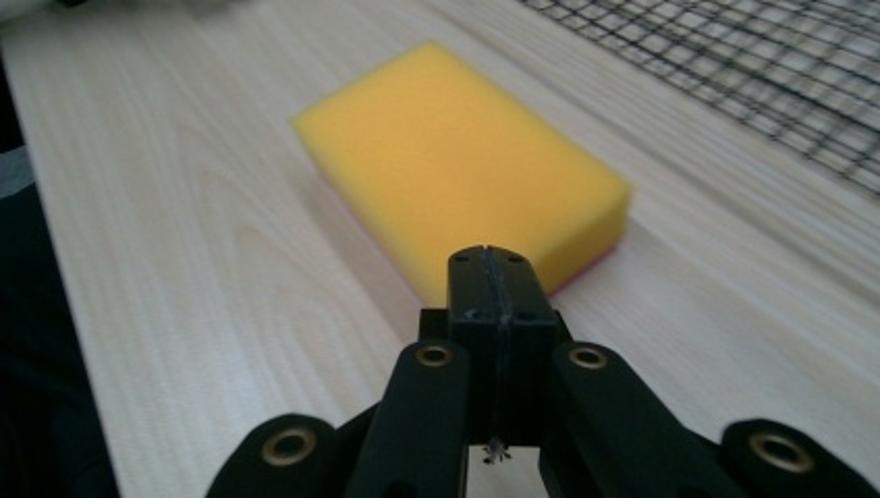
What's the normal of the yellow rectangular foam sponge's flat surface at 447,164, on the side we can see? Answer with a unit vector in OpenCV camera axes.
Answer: (-0.14, -0.51, -0.85)
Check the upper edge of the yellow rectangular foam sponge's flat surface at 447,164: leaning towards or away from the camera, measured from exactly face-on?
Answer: Away from the camera
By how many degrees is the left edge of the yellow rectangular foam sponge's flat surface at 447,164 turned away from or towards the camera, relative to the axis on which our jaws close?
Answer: Away from the camera by 9°
